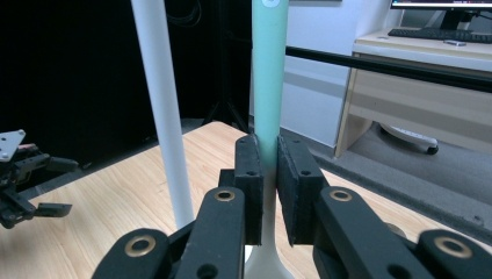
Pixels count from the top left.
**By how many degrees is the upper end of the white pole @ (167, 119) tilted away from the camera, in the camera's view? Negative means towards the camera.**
-28

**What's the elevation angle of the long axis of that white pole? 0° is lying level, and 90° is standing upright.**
90°.

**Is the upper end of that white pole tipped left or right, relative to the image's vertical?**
Left.

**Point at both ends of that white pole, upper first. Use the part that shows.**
(147, 0) and (185, 226)

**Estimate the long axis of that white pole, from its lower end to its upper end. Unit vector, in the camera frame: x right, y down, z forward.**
(0.00, -0.87, -0.49)

